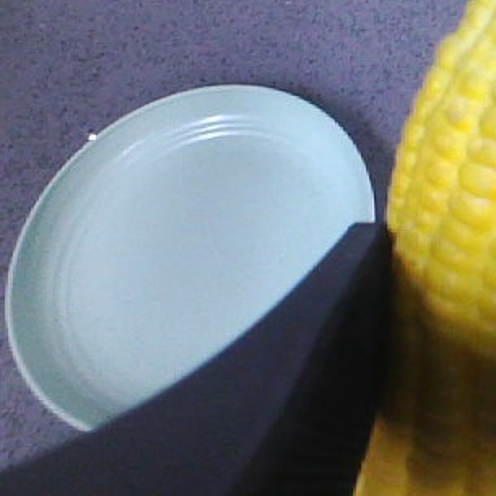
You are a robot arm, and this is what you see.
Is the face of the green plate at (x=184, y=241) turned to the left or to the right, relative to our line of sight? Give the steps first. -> Normal (right, down, forward): x=-0.35, y=-0.36, z=-0.86
Result: Left.
